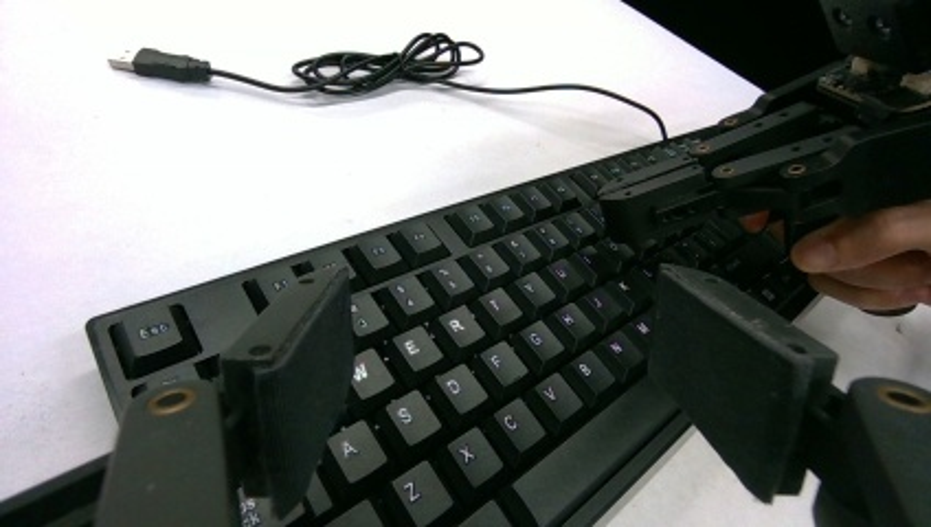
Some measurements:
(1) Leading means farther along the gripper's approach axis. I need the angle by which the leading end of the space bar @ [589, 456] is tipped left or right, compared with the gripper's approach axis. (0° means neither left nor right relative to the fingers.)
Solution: right by 51 degrees
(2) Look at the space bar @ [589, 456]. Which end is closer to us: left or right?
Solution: left
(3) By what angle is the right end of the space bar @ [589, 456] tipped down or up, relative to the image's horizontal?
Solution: up by 40 degrees
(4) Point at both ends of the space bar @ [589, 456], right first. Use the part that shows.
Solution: [664, 393] and [513, 520]
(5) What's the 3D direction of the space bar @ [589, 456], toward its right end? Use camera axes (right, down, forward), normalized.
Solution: x=0.77, y=-0.29, z=0.57
